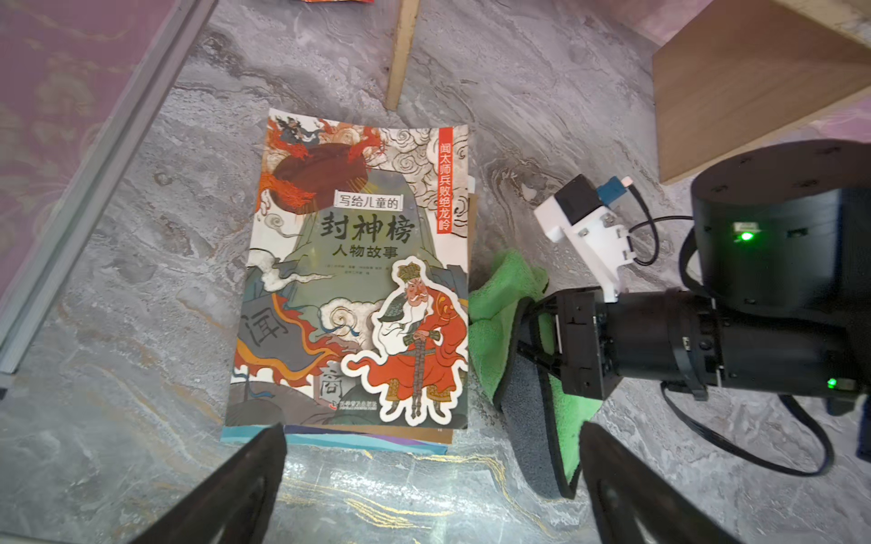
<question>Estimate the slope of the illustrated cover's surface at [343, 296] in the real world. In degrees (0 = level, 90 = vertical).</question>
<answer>8 degrees</answer>
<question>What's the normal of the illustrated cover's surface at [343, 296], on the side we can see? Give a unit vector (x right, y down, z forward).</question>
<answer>(0.11, -0.20, -0.97)</answer>
